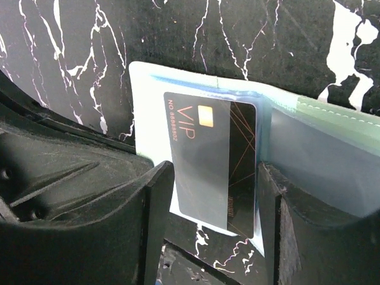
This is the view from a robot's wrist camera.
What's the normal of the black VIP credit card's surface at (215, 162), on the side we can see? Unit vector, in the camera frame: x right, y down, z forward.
[-0.53, 0.41, -0.75]
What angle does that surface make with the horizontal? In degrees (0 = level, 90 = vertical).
5 degrees
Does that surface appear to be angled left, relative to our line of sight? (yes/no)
Yes
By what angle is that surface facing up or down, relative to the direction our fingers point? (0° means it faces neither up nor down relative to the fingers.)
25 degrees up
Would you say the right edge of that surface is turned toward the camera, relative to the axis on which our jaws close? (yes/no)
Yes
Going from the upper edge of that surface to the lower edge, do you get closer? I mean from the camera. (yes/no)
No
